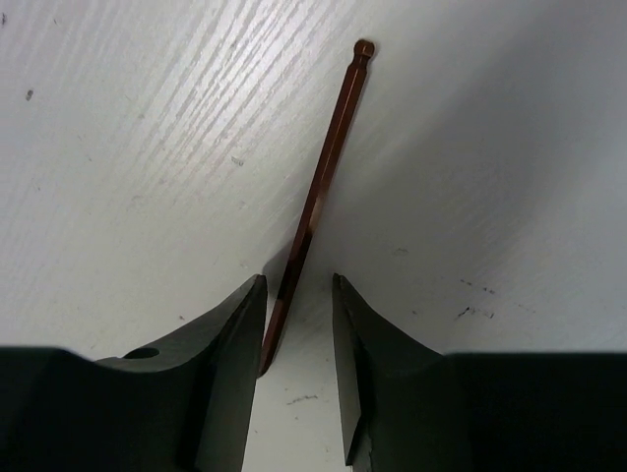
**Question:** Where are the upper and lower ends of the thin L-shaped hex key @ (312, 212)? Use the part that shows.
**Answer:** (367, 40) and (259, 374)

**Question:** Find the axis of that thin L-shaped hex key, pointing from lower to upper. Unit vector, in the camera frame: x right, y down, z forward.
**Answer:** [0.29, -0.85, -0.44]

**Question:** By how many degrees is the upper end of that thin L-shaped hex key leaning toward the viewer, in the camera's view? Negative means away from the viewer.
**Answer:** 28

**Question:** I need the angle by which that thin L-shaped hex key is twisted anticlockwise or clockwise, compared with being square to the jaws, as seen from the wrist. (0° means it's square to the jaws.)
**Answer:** 18° clockwise.

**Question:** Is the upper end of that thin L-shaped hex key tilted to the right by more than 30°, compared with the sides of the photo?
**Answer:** Nope.

